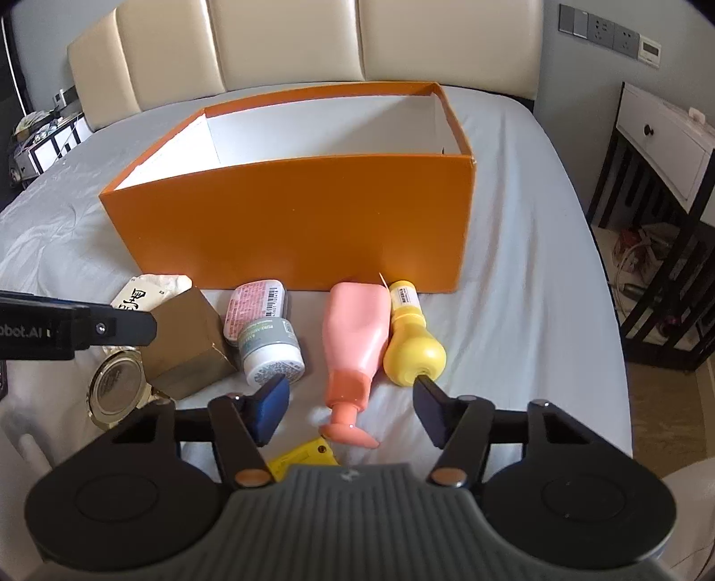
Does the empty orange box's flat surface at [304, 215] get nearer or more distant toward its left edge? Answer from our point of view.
more distant
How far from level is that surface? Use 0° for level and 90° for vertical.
90°
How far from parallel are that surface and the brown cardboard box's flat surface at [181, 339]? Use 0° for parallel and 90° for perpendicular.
83°
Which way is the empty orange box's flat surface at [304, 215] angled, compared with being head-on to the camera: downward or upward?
down
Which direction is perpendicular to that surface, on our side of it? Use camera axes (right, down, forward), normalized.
[-0.10, 0.74, -0.66]
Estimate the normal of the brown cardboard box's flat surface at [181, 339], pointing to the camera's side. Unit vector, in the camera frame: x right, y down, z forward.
[-0.07, -0.57, -0.82]
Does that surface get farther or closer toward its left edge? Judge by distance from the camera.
farther
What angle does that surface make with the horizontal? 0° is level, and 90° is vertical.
7°
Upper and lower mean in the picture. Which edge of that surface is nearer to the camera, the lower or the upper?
the lower edge
